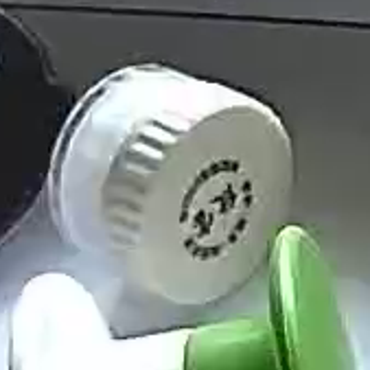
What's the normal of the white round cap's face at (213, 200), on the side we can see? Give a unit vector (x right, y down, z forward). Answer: (0.61, 0.35, -0.71)
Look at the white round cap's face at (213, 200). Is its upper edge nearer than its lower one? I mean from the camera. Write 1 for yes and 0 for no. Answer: 1
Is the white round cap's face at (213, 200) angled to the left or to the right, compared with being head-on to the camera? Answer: to the right
